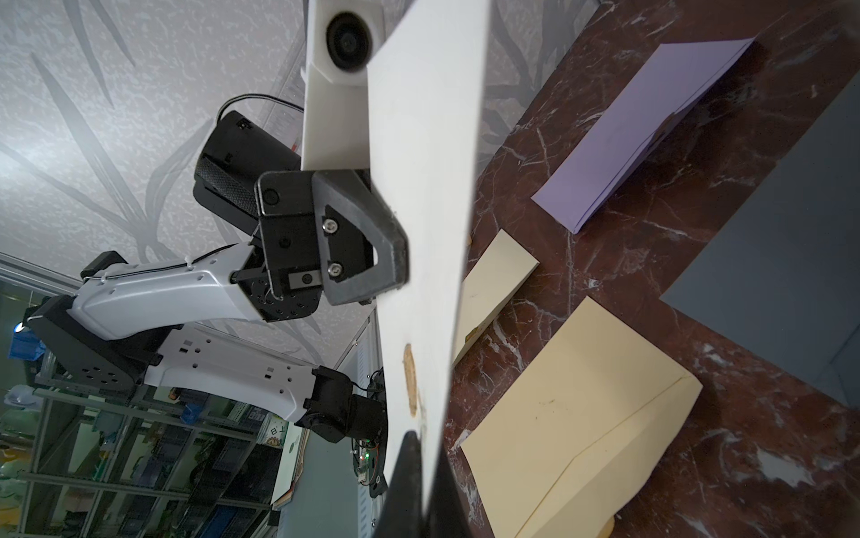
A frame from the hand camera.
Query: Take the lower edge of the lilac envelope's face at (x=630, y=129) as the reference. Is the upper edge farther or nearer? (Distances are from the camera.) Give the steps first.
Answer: Normal (right, down, forward): (-0.79, -0.44, -0.43)
Result: farther
